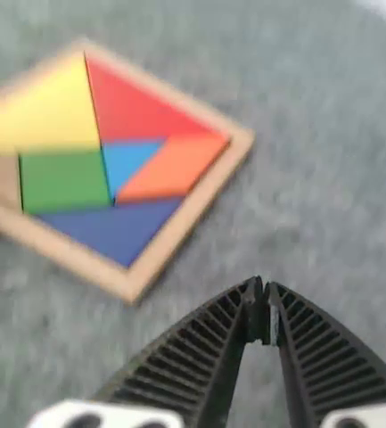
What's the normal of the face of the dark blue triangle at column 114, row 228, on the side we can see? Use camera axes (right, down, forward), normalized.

(0.09, -0.49, -0.87)

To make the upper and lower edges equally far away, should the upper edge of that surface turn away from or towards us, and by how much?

Turn it 27° towards us.

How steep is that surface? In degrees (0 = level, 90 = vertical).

1°.

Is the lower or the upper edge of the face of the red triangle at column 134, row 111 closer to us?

Lower.

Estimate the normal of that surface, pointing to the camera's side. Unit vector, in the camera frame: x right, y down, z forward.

(0.11, -0.47, -0.88)

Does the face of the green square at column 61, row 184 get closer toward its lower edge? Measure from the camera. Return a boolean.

True

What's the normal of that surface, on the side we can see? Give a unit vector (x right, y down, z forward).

(0.09, -0.48, -0.87)

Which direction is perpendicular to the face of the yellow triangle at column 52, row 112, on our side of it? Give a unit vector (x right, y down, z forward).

(0.09, -0.47, -0.88)

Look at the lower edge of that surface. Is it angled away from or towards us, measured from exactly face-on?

Towards.

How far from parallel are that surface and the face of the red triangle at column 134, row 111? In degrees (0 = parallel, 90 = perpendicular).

2°.

